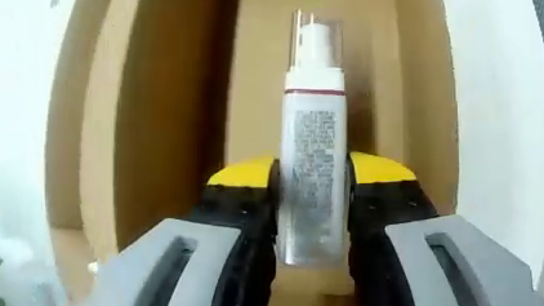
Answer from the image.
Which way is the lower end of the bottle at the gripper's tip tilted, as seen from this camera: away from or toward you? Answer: Toward
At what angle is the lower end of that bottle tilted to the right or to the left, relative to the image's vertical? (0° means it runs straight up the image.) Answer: Left by 2 degrees
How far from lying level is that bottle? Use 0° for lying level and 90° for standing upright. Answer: 8 degrees
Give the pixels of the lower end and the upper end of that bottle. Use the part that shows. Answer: [308, 265] and [319, 11]
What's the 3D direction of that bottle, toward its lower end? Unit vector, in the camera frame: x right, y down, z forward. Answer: (-0.08, 0.99, -0.08)
